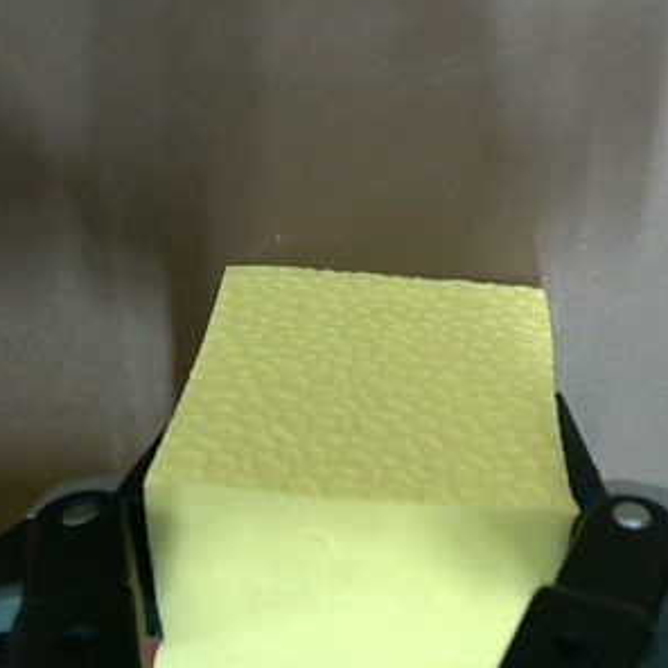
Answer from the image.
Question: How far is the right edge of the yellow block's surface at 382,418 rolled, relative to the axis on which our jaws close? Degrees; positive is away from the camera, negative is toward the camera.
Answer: 8

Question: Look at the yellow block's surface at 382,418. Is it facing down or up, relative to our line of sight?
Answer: Up.

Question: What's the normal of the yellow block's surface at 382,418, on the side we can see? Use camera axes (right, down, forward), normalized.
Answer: x=0.06, y=-0.81, z=-0.59

